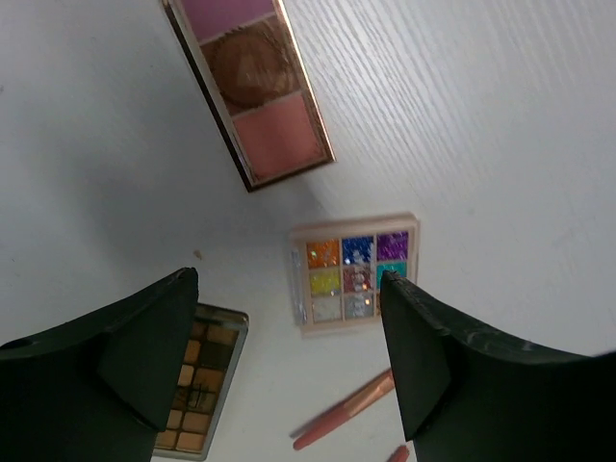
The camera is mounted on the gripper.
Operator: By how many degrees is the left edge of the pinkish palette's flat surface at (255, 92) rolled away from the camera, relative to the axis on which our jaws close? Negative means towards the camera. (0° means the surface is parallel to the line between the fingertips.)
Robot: -4
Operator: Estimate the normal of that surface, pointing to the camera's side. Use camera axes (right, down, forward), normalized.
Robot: x=0.08, y=0.44, z=-0.90
